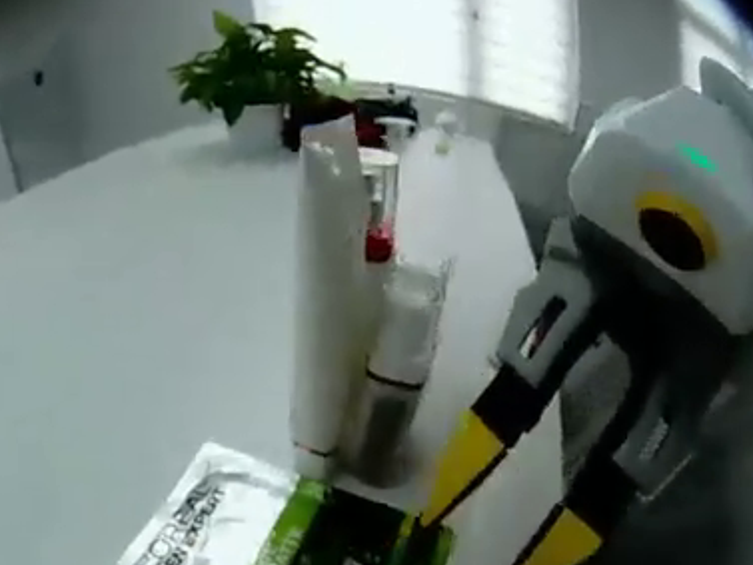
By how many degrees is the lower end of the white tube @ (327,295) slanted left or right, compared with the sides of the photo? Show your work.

Ends: lower (307,476); upper (332,115)
Result: Left by 4 deg

